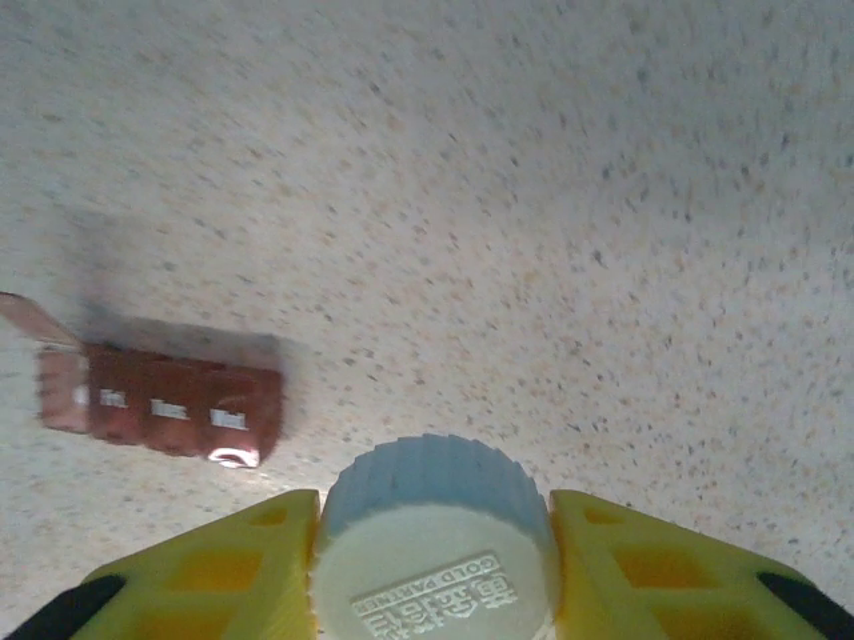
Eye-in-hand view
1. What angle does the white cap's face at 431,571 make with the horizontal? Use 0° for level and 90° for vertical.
16 degrees.
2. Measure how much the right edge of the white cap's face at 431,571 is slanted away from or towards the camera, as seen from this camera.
1 degree towards.
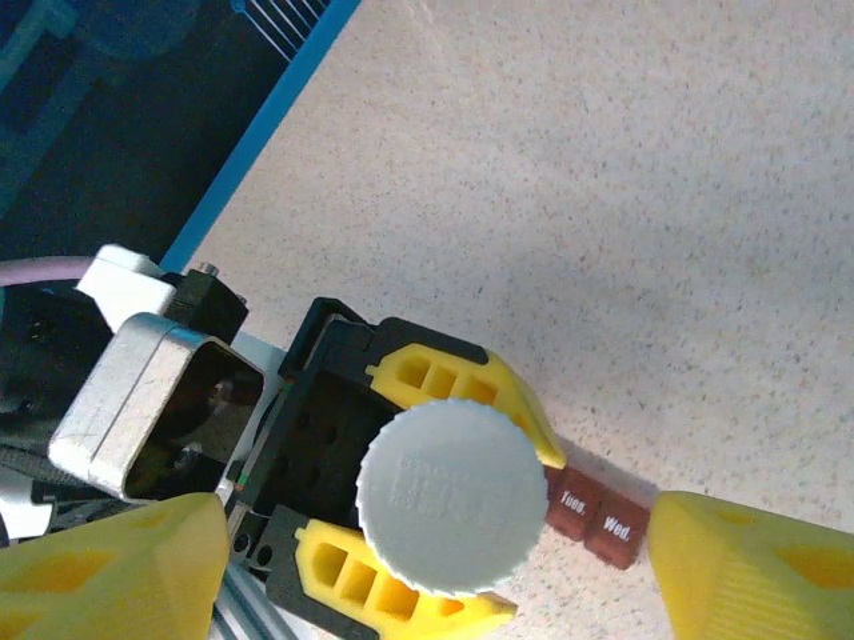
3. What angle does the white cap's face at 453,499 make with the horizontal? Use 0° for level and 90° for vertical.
26 degrees.
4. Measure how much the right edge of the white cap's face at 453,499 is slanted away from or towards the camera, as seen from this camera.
0 degrees.
